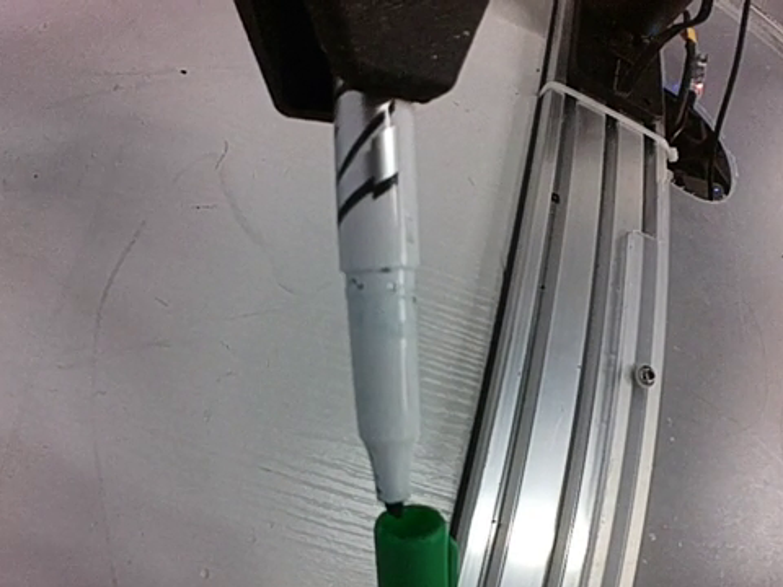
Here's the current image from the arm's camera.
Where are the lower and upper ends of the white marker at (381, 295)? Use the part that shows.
(393, 504) and (372, 86)

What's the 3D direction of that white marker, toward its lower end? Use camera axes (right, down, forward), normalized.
[0.05, 1.00, 0.08]

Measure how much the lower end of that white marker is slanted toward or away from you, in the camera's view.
5° away from me

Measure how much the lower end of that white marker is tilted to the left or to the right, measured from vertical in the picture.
3° to the right

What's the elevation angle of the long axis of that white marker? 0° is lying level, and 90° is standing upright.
26°

